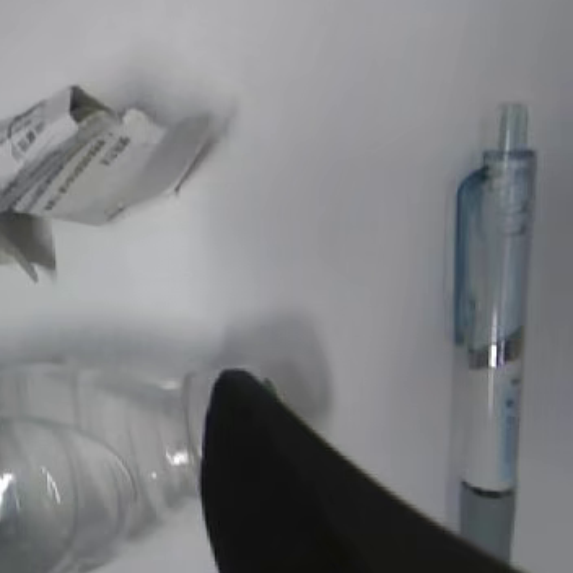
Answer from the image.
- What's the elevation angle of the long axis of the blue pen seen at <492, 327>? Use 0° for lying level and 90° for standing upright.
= 1 degree
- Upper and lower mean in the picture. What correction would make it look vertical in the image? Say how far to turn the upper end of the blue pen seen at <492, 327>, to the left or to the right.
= turn it 3 degrees to the left
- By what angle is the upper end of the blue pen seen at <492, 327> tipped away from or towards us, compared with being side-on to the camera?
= 14 degrees towards us
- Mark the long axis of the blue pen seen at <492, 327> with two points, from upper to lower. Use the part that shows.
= <503, 105> and <481, 555>
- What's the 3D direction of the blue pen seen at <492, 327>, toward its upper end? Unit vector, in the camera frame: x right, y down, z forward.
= [0.01, -0.98, -0.19]
